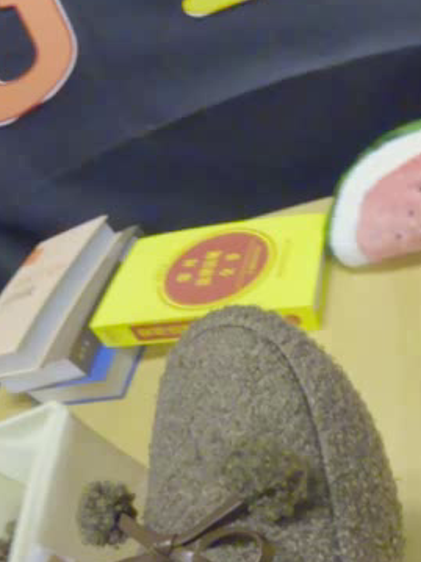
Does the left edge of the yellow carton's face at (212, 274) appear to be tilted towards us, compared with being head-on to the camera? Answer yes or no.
No
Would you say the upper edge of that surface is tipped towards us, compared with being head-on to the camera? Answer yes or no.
No
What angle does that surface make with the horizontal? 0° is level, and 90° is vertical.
10°
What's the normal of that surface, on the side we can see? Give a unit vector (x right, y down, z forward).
(-0.33, -0.72, -0.61)
